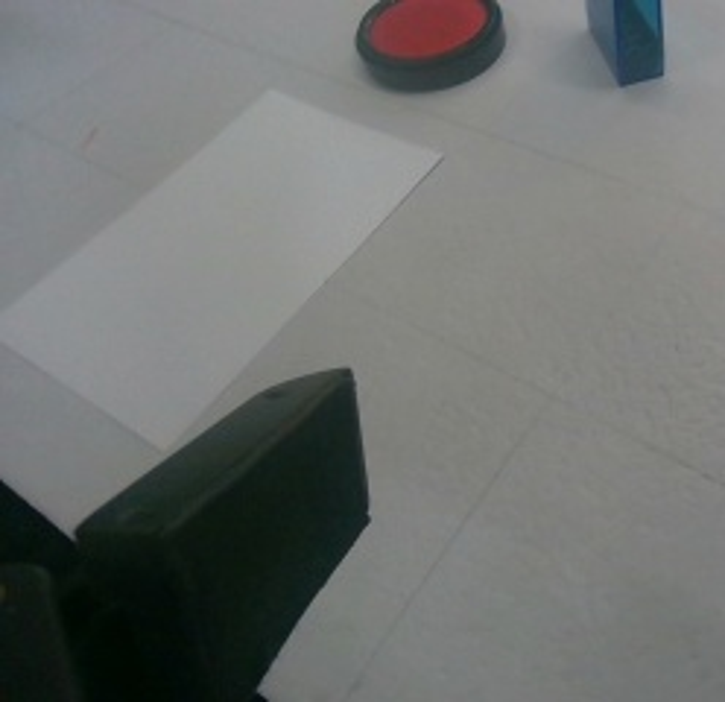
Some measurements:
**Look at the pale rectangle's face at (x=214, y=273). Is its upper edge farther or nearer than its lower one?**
Farther

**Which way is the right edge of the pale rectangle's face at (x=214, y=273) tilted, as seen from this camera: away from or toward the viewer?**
Toward

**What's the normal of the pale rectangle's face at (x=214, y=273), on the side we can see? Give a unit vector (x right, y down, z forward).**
(-0.39, -0.51, -0.77)

